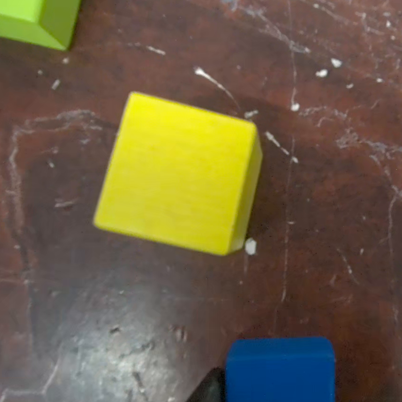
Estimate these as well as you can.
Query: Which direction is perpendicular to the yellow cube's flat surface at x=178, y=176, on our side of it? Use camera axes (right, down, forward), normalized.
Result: x=-0.23, y=-0.08, z=-0.97
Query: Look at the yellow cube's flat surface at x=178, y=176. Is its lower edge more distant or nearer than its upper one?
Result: Nearer.
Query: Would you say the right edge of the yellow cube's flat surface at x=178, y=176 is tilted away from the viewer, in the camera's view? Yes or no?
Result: No.
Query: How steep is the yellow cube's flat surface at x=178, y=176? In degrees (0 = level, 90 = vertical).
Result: 1°.
